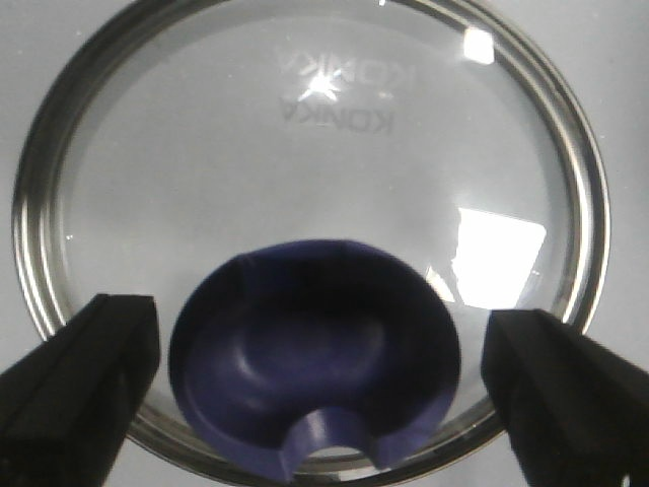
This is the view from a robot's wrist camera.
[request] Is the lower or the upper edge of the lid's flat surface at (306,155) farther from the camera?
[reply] Lower.
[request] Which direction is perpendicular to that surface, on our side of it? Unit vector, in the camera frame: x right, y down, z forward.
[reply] x=0.01, y=0.36, z=-0.93
